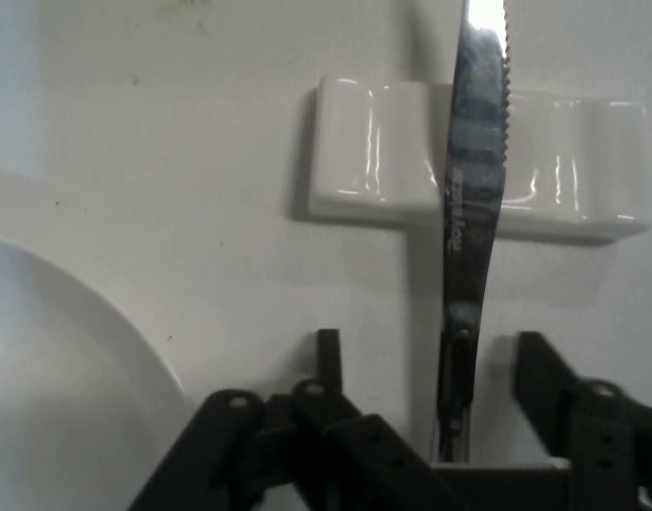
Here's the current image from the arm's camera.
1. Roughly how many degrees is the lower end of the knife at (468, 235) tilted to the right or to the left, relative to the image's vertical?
5 degrees left
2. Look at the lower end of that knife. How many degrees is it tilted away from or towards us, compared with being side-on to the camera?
3 degrees away
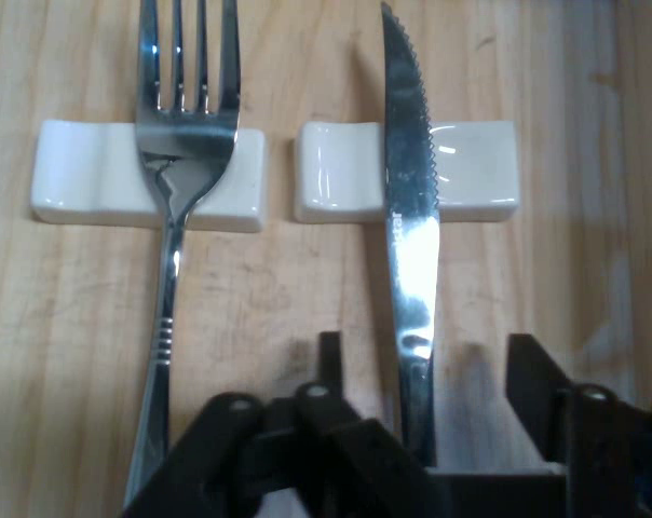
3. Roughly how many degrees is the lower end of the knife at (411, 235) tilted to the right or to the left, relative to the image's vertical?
2 degrees right
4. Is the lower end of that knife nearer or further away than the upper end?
nearer
